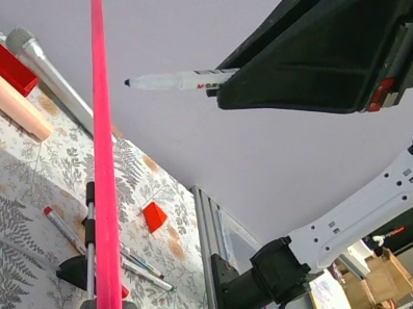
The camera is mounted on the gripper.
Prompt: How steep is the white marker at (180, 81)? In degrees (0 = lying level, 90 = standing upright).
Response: 40°.

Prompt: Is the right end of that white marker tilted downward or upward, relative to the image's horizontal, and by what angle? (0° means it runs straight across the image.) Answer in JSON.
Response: {"direction": "up", "degrees": 3}

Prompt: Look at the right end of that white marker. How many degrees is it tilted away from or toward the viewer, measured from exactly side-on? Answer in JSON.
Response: {"direction": "away", "degrees": 16}

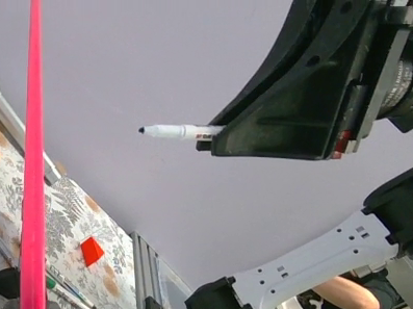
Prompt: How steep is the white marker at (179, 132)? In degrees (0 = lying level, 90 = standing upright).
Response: 37°.

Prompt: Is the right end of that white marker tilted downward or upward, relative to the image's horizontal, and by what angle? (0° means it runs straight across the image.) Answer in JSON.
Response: {"direction": "down", "degrees": 3}

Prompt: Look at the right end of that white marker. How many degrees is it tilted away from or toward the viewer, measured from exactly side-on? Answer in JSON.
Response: {"direction": "away", "degrees": 28}

